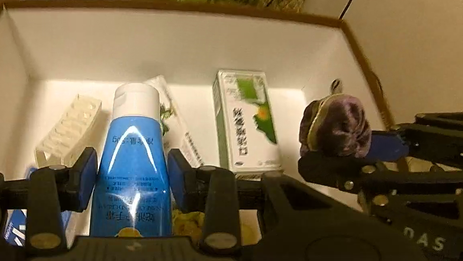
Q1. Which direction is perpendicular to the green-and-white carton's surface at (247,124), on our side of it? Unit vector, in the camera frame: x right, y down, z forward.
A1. (0.28, -0.47, -0.84)

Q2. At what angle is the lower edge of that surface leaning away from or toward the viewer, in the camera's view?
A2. Toward by 31 degrees.

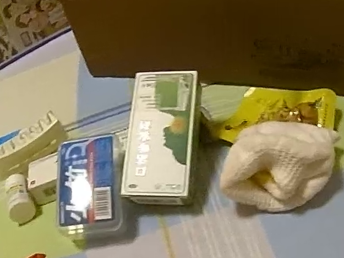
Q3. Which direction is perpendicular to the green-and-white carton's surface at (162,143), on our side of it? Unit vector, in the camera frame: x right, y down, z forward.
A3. (-0.19, -0.39, -0.90)

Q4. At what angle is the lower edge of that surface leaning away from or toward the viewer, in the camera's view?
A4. Toward by 21 degrees.

